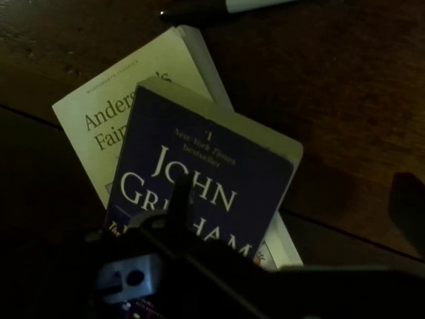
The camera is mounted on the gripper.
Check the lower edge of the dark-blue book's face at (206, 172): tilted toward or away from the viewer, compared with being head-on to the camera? Away from the viewer
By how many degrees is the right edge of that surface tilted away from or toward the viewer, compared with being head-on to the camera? Toward the viewer by 25°
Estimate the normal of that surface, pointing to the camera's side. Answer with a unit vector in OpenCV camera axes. (-0.39, 0.27, -0.88)
